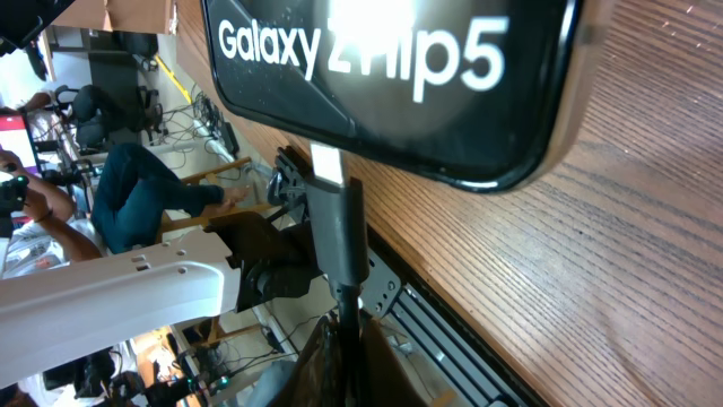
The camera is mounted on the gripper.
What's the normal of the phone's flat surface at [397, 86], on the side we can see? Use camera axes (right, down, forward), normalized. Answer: (-0.67, 0.29, -0.69)
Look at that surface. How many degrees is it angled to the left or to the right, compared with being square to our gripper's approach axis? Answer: 42 degrees to the left
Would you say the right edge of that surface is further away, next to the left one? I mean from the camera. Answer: no
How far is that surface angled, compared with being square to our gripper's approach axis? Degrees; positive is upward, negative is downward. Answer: 2
